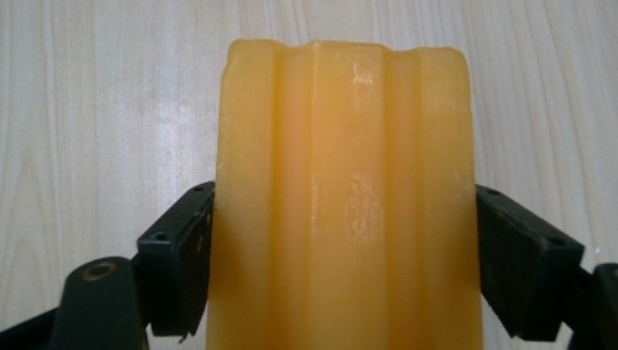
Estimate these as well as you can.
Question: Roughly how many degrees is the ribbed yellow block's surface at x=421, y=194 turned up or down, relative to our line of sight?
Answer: 4° up

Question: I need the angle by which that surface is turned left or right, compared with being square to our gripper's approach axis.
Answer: 1° left

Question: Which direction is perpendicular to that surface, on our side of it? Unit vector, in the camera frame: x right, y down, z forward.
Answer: [0.00, -0.13, -0.99]

